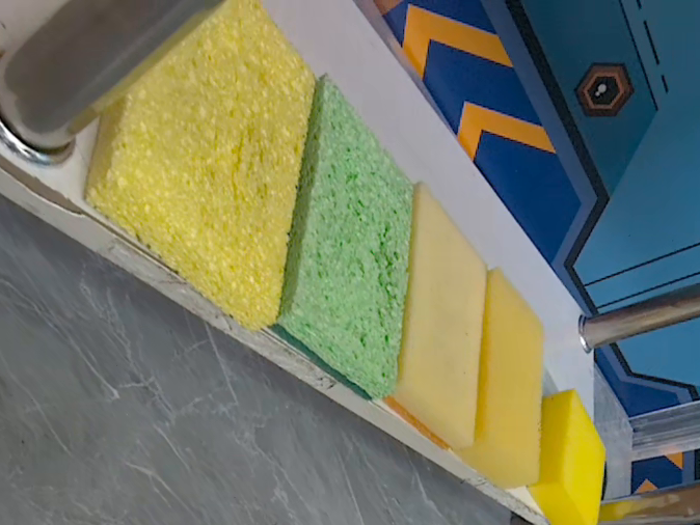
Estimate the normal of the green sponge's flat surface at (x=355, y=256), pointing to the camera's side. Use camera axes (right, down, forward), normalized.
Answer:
[0.77, -0.31, -0.56]
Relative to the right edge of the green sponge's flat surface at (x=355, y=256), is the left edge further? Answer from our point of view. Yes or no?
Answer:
no
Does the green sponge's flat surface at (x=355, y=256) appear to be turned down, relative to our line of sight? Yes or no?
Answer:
no
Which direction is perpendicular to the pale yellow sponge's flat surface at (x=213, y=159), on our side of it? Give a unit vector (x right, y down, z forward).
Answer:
[0.78, -0.30, -0.55]
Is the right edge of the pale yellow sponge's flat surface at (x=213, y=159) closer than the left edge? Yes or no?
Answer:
no
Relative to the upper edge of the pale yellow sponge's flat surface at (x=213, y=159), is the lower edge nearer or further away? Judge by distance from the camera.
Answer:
nearer
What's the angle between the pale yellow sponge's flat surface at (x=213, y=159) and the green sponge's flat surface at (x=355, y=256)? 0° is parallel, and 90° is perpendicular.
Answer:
1 deg
